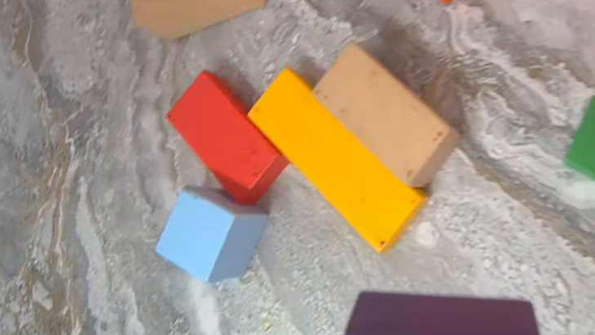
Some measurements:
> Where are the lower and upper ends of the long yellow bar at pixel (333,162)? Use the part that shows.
(402,232) and (264,91)
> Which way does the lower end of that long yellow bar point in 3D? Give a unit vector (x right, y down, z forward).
[0.65, 0.65, -0.38]
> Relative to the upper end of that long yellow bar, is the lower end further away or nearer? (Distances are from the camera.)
nearer
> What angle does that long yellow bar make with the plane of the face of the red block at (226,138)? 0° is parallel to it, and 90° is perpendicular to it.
1 deg
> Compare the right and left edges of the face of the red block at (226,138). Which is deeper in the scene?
the left edge
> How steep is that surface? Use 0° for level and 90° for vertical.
2 deg
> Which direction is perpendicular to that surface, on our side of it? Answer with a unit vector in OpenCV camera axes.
[-0.46, -0.07, -0.88]
